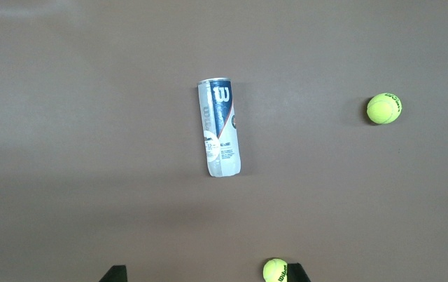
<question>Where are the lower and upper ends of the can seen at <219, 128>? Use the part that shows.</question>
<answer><224, 176> and <214, 78></answer>
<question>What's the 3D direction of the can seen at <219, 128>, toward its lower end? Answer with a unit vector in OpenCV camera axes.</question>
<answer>x=0.11, y=0.99, z=0.07</answer>
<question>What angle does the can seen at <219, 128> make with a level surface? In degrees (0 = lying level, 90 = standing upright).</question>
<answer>1°</answer>
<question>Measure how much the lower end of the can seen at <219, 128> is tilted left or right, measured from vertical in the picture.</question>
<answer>6° right</answer>
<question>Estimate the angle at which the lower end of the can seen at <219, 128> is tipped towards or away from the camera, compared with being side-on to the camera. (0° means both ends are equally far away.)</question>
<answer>1° away</answer>
